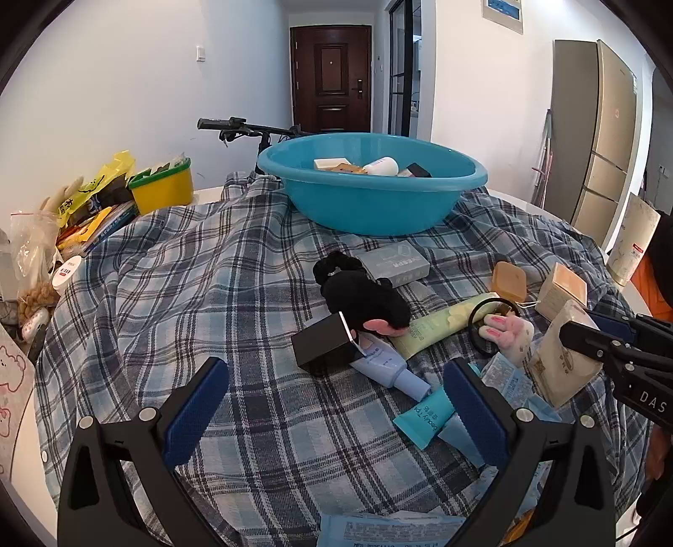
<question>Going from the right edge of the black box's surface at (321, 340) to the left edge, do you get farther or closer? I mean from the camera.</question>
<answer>farther</answer>
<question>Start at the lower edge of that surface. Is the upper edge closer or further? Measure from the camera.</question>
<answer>further</answer>
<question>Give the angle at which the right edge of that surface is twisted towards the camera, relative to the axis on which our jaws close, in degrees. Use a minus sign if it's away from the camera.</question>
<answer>25</answer>
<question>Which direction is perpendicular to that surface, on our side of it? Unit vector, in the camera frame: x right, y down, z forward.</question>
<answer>x=-0.41, y=-0.55, z=-0.73</answer>
